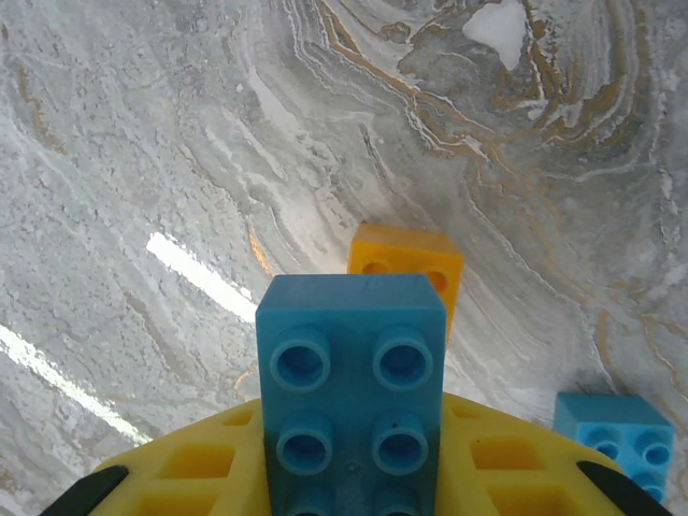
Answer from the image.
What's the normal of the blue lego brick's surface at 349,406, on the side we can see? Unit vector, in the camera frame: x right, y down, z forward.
(-0.02, 0.16, -0.99)
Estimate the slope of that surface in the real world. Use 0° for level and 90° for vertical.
5 degrees
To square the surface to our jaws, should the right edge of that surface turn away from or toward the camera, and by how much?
turn it 1 degree away from the camera
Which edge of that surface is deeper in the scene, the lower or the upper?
the lower edge
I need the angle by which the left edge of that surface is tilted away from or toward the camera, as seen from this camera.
0 degrees
